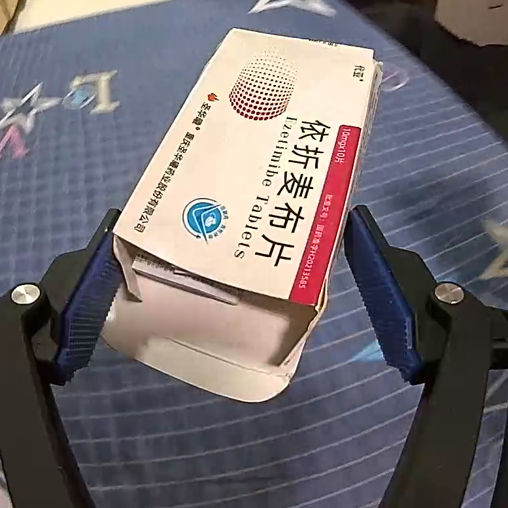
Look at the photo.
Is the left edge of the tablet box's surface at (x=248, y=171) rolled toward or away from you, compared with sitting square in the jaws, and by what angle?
away by 3 deg
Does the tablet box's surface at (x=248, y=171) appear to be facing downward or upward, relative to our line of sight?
up
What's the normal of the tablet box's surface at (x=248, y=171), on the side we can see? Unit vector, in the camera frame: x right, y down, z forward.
(0.00, -0.33, -0.94)
